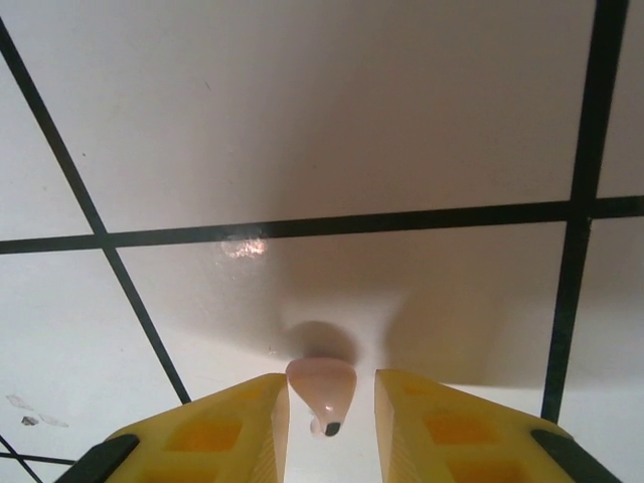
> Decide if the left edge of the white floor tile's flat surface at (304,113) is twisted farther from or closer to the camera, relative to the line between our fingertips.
farther
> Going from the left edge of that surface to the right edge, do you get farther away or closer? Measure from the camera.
closer
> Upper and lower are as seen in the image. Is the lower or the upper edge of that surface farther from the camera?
lower
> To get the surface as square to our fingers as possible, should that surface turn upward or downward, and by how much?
turn it up by 5°
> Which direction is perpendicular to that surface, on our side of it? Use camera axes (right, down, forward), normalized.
(-0.20, 0.50, -0.84)
